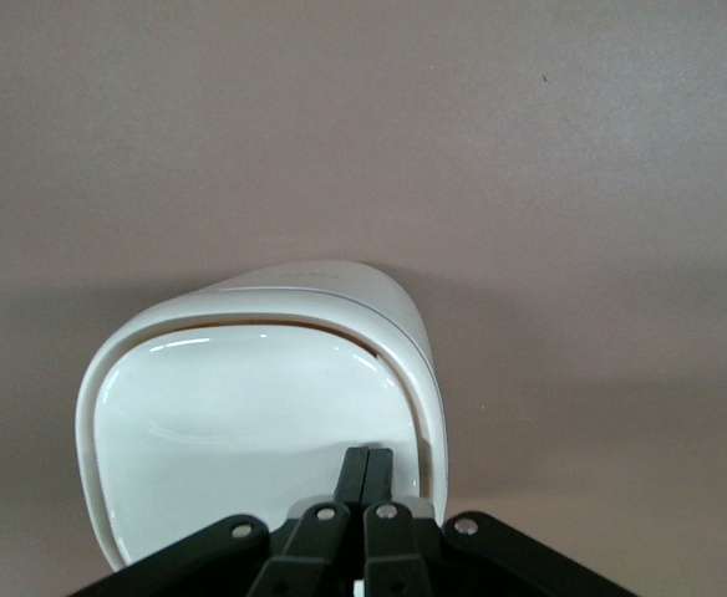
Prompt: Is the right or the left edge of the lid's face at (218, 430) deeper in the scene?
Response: The left edge

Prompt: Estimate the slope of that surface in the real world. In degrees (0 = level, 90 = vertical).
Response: 4 degrees

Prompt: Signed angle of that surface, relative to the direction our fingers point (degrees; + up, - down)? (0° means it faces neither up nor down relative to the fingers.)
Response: -8

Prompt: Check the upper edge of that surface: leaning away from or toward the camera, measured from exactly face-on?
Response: Toward the camera

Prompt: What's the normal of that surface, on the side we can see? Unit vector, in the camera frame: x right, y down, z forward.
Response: (-0.13, 0.27, -0.95)

